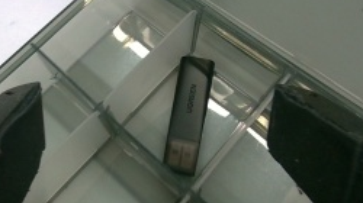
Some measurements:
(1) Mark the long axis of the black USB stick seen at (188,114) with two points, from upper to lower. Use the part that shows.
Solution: (199,58) and (177,171)
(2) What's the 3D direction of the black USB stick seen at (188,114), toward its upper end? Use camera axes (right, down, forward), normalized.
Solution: (0.19, -0.93, 0.30)
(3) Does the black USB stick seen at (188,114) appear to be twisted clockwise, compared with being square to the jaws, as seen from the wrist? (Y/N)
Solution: Y
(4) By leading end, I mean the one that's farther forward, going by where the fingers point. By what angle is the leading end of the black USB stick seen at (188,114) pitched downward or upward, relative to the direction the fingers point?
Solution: up by 54°
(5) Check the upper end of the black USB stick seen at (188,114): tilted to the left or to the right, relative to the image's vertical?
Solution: right
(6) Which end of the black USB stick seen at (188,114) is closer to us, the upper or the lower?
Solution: lower
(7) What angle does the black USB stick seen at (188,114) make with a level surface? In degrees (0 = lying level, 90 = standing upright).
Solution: 2°
